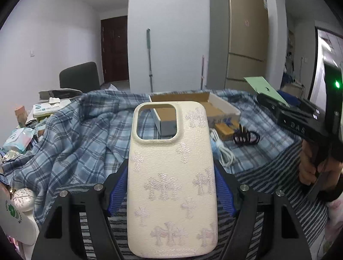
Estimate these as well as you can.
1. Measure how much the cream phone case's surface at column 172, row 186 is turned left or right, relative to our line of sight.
right by 1°
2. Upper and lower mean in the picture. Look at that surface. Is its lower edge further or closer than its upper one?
closer
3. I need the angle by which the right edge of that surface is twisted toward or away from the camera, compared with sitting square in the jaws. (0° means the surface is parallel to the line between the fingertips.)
toward by 1°
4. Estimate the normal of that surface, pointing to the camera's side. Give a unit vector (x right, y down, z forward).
x=0.00, y=-0.55, z=-0.84
